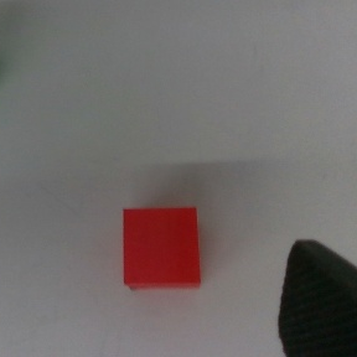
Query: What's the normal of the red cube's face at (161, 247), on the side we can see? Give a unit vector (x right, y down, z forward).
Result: [-0.01, -0.30, -0.95]
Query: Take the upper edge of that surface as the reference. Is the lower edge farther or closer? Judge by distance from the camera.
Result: Closer
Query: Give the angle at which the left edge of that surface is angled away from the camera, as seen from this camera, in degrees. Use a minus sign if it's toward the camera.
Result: 2
